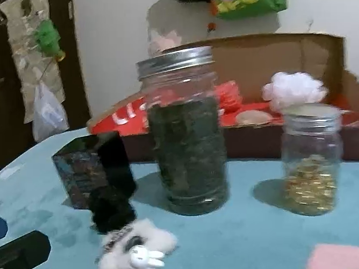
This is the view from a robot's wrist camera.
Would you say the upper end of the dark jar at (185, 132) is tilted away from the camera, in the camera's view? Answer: no
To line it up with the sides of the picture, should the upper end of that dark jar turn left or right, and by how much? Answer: turn it 11° right
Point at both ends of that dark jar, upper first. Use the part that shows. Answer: (171, 50) and (203, 214)
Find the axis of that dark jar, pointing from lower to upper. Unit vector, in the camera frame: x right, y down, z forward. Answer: (-0.21, -0.94, -0.28)
